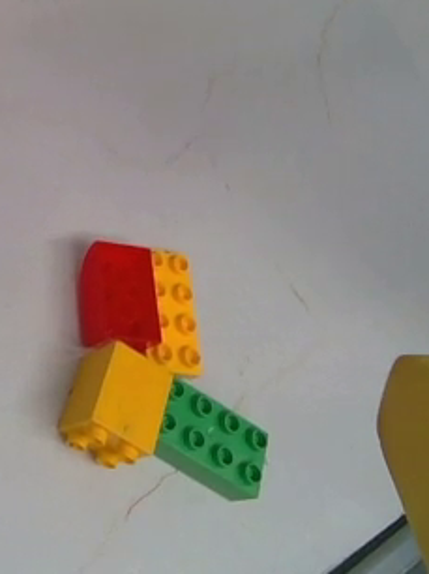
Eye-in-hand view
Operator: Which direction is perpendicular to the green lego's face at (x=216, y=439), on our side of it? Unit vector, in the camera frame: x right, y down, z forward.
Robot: [0.62, -0.28, -0.73]
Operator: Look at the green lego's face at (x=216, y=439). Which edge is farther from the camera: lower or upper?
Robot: The upper edge.
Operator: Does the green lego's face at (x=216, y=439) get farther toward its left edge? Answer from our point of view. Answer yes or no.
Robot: No.
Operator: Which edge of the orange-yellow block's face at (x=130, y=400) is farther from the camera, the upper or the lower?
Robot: The upper edge.
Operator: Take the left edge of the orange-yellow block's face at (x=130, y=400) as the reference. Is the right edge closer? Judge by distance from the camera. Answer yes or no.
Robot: No.
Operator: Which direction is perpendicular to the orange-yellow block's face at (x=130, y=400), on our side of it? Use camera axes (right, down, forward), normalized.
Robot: [0.59, -0.31, -0.75]
